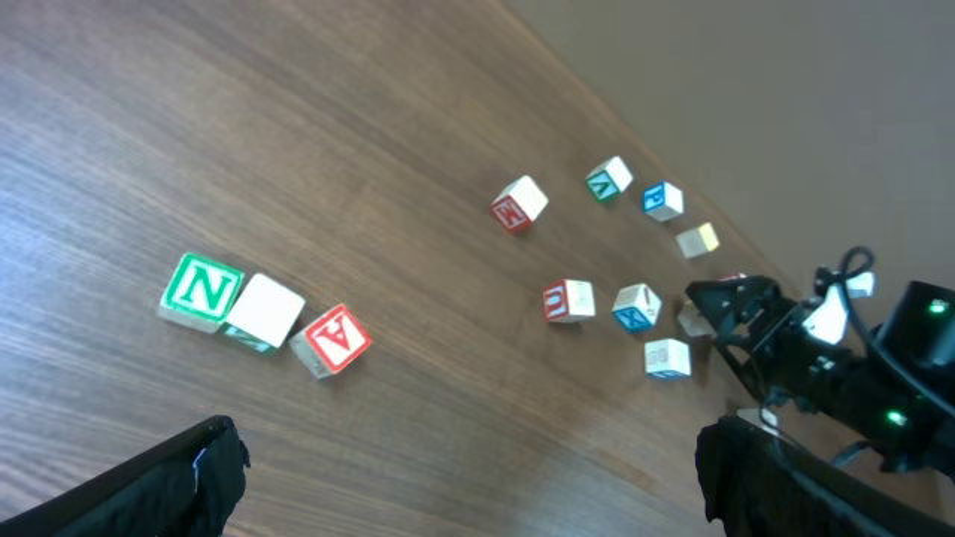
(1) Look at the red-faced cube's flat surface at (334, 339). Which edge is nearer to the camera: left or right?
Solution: Left
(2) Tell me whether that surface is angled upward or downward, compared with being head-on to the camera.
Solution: Up
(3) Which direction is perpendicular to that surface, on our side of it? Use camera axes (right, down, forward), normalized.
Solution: (0.58, -0.27, -0.77)
